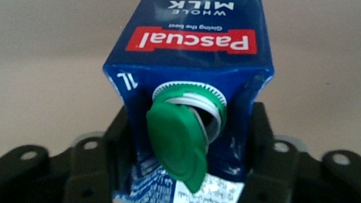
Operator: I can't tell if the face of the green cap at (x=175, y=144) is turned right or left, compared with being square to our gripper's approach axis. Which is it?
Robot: left
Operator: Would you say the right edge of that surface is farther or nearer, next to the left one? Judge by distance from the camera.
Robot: nearer
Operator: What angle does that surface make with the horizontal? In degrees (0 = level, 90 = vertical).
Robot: 31 deg
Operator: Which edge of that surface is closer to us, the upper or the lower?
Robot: upper
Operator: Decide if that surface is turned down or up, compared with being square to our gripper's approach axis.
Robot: down
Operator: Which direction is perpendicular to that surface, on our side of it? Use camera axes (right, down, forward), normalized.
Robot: [-0.52, 0.47, -0.71]
